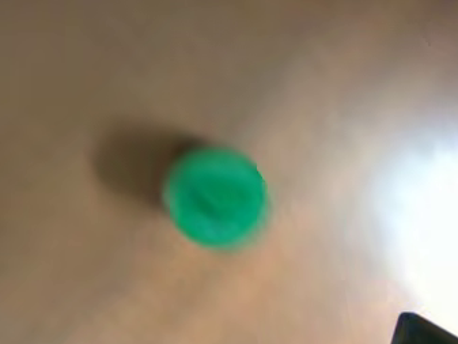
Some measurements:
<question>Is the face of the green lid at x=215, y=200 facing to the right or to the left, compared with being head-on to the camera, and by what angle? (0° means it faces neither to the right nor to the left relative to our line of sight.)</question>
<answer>Right by 3°</answer>
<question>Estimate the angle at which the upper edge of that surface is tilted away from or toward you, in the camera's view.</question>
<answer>Toward by 10°</answer>
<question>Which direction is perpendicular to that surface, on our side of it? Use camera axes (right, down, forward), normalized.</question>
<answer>(0.09, 0.10, -0.99)</answer>
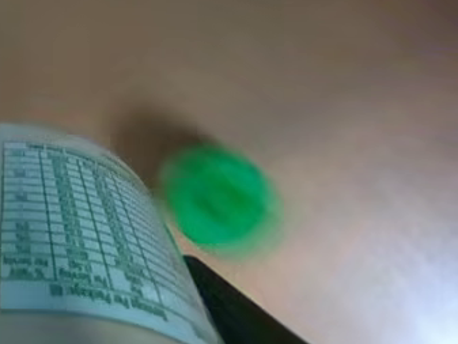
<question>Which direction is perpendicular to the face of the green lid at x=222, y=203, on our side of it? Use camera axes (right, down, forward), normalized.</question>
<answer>(0.03, -0.03, -1.00)</answer>
